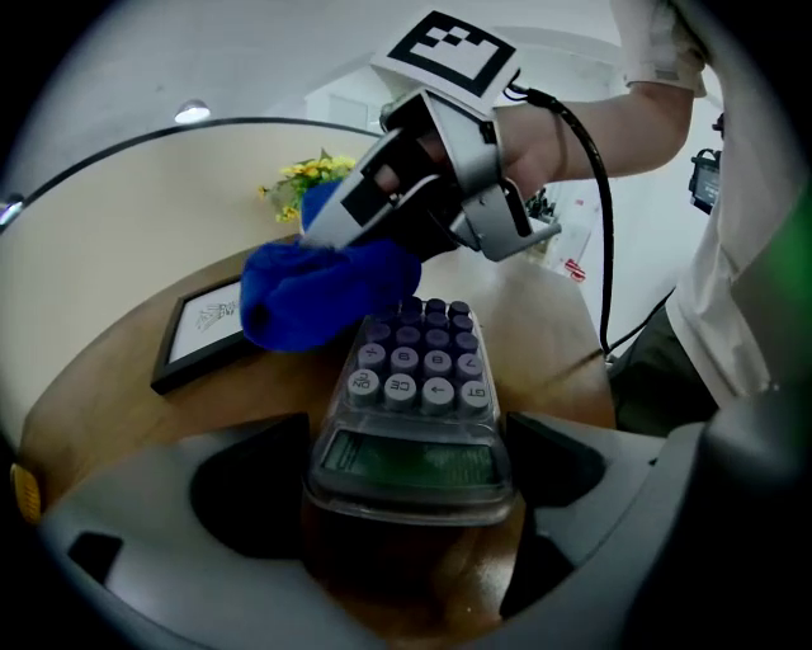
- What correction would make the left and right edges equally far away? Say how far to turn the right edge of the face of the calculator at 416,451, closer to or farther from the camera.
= turn it 3 deg closer to the camera
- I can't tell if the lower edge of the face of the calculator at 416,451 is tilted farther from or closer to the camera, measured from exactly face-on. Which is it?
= closer
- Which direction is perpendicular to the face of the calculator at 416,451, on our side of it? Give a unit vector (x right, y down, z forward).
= [0.02, -0.81, -0.59]
